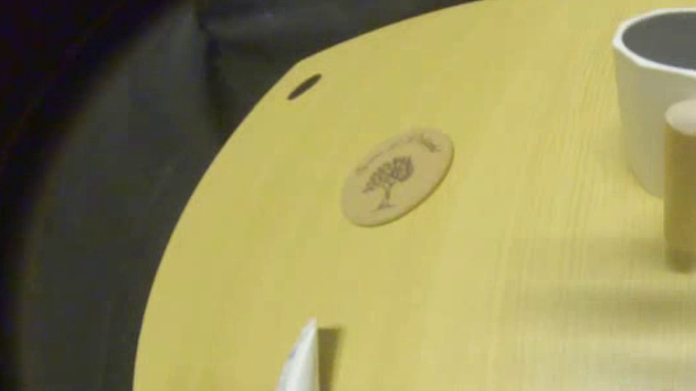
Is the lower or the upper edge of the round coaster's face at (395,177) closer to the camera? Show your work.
Normal (right, down, forward): [-0.60, -0.56, -0.57]
Result: lower
